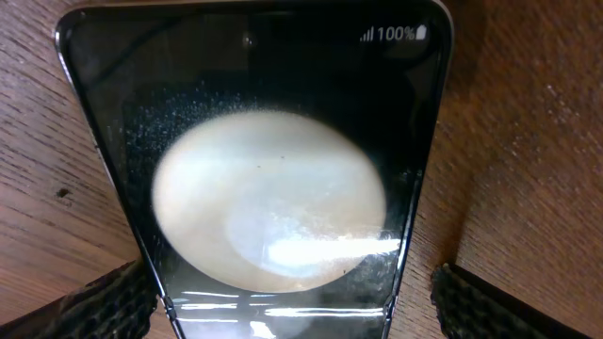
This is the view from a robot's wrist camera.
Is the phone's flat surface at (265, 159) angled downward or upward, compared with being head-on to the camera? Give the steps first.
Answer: Normal (right, down, forward): x=-0.04, y=0.47, z=-0.88
Result: down
